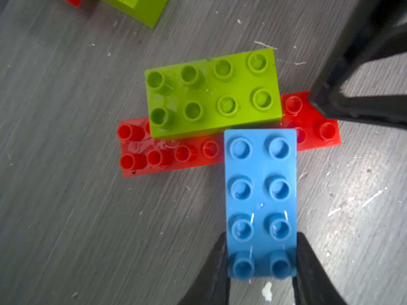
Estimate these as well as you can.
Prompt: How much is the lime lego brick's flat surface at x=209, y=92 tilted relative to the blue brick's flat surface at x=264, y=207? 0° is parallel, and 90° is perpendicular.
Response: 4°

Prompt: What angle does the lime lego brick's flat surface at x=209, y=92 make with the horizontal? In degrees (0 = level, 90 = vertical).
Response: 2°

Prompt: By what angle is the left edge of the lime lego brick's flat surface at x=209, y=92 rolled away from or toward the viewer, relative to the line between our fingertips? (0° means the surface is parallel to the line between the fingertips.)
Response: away from the viewer by 2°

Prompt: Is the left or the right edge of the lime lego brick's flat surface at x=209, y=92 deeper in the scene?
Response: the left edge

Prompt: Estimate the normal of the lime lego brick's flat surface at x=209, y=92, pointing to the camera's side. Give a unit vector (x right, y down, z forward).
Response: (-0.34, 0.02, -0.94)

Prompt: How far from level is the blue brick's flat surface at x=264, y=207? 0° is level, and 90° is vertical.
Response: 5°

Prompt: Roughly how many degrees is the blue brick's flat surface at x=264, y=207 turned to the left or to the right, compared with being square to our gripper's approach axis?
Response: to the right by 1°

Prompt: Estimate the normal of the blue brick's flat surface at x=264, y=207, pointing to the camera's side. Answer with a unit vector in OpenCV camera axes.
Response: (-0.28, 0.05, -0.96)

